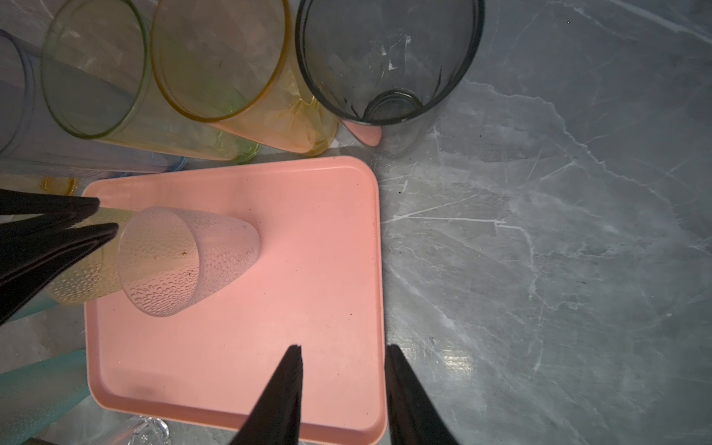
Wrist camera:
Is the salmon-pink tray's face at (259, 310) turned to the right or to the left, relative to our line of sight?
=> To the left
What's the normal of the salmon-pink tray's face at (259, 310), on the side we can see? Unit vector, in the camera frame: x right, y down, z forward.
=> (-0.18, 0.04, -0.98)
